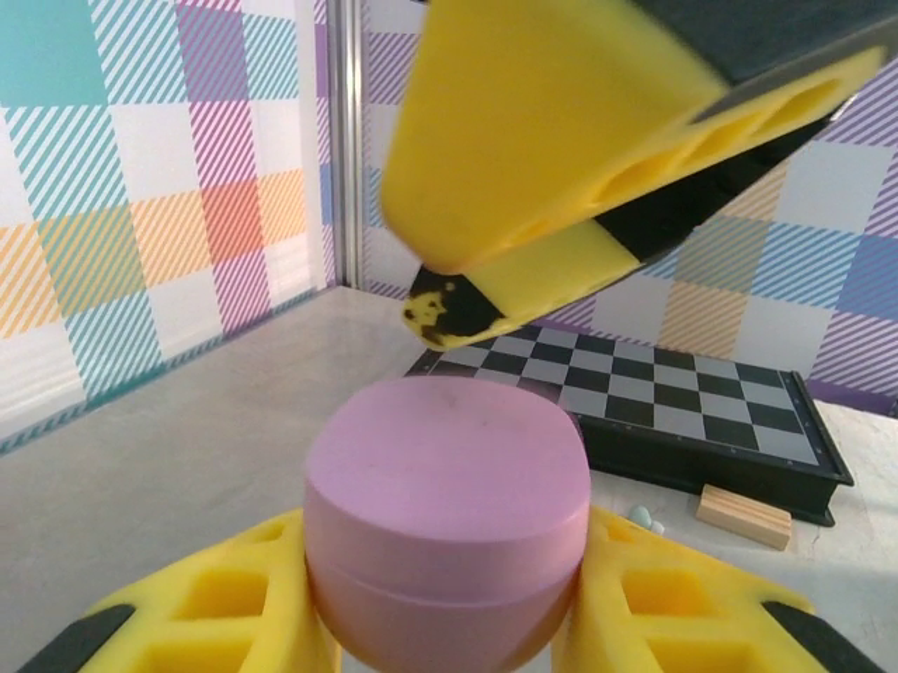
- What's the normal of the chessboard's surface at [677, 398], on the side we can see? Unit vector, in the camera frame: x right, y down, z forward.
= [0.06, -0.90, -0.43]
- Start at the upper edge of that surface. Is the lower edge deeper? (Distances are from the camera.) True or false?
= False
